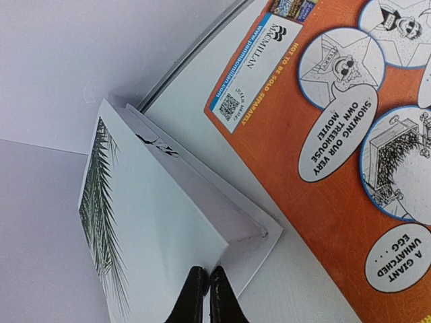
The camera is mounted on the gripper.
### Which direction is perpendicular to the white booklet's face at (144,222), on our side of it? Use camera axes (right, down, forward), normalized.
(-0.72, -0.10, -0.69)

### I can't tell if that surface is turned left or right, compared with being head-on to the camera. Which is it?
Left.

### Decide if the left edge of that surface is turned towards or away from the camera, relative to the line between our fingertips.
Away.

